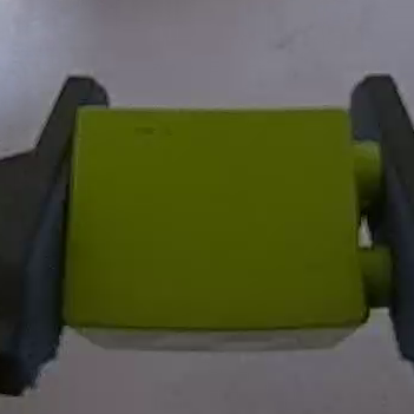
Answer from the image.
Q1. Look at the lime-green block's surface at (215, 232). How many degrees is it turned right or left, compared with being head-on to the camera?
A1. 1° left.

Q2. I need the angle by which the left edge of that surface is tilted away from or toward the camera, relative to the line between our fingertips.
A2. 1° away.

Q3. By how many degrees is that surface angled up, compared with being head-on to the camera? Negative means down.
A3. 10

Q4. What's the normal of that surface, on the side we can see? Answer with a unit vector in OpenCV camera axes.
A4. [-0.03, -0.22, -0.98]

